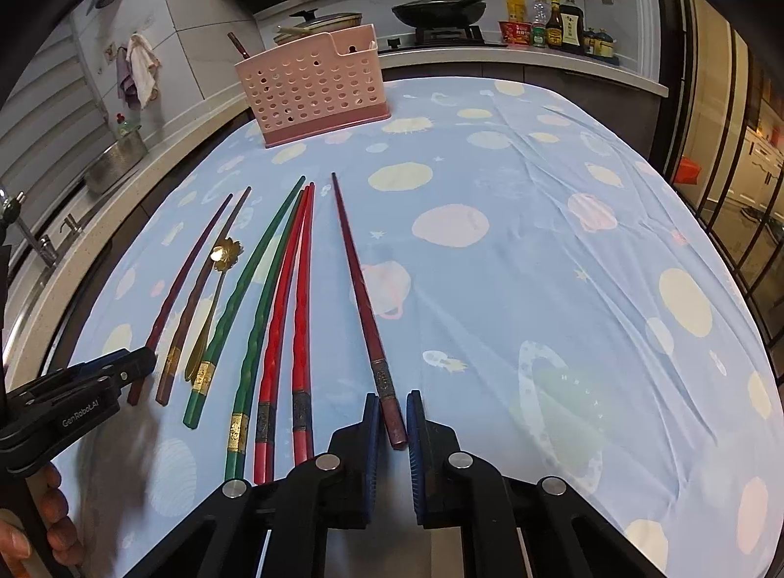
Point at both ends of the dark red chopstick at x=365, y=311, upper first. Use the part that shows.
x=333, y=172 and x=401, y=449

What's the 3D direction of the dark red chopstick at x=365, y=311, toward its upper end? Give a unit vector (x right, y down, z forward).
(-0.24, -0.71, 0.67)

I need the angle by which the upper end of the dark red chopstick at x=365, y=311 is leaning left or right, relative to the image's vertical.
Left by 14°

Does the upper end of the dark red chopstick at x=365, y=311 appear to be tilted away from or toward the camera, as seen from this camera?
Away from the camera

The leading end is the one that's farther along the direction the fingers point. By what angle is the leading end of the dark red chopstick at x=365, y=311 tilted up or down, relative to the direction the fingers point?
Up by 39°

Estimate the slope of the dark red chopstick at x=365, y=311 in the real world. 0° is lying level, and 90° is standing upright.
0°

